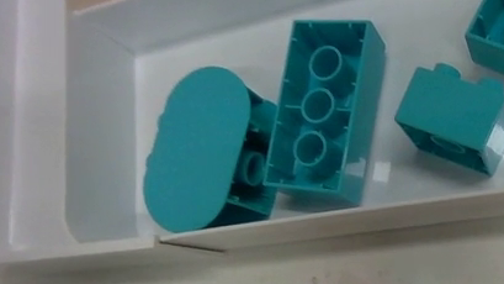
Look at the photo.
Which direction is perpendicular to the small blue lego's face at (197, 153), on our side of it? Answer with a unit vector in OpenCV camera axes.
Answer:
x=-0.53, y=-0.29, z=-0.80
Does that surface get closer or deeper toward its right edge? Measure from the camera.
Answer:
Closer.
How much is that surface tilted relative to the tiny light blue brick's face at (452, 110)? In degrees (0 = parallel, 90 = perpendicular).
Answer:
1 deg.
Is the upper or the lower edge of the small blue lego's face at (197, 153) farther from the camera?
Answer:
The upper edge.
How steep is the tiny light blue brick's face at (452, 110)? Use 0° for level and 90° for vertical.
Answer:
1 deg.
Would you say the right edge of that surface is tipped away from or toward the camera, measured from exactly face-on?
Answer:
Toward the camera.
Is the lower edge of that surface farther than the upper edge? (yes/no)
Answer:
No.
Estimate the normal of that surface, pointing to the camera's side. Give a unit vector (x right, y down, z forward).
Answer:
x=-0.54, y=-0.27, z=-0.80
